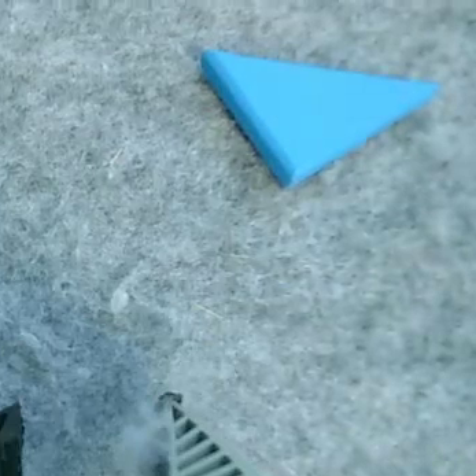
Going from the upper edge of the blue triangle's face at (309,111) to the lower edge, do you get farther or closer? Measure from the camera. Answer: closer
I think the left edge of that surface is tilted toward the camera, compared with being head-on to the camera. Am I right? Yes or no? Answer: yes
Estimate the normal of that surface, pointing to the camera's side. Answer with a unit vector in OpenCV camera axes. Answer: (0.19, -0.27, -0.94)
